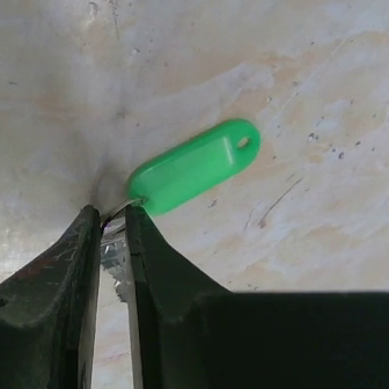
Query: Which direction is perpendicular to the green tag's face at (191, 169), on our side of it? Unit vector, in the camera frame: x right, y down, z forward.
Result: (0.42, 0.60, -0.69)
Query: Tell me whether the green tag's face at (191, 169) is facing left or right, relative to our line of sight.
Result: Right
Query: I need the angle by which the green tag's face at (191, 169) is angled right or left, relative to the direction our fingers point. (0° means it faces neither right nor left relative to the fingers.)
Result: 18 deg right
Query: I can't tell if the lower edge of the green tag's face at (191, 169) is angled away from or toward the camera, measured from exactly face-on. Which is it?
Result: Away
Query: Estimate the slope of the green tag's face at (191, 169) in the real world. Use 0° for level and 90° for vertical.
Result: 3 deg
